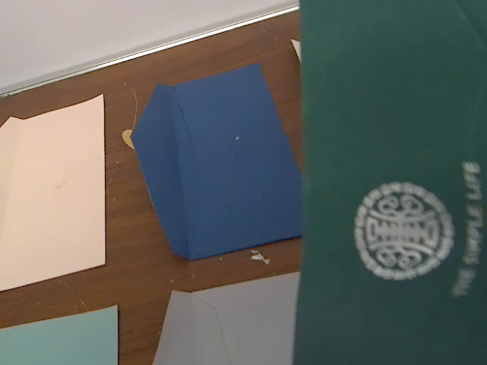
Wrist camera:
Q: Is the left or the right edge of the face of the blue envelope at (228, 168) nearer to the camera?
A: right
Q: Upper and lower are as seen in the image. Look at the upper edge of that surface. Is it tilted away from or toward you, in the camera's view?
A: away
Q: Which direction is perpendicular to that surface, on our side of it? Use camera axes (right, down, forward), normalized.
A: [-0.14, -0.60, -0.79]
